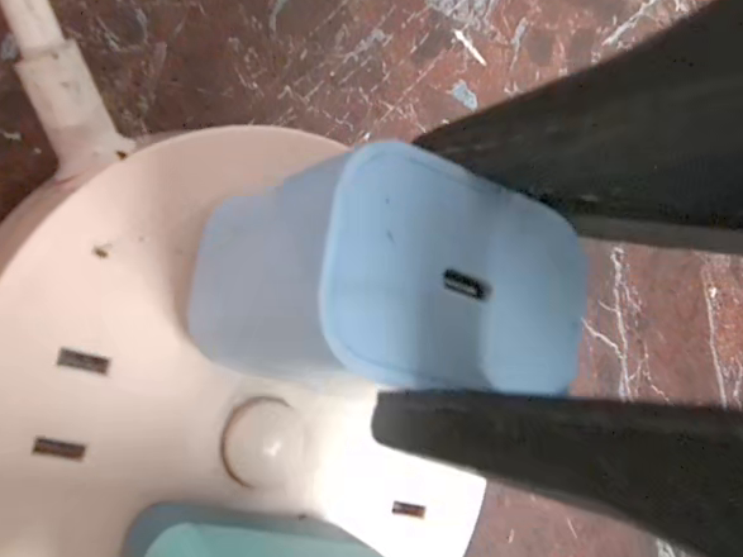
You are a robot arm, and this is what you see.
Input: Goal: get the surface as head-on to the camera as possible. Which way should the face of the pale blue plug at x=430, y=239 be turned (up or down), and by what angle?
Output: turn it 5 degrees down
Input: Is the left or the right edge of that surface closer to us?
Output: the left edge
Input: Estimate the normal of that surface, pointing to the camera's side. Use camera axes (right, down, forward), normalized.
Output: (0.55, -0.03, -0.84)
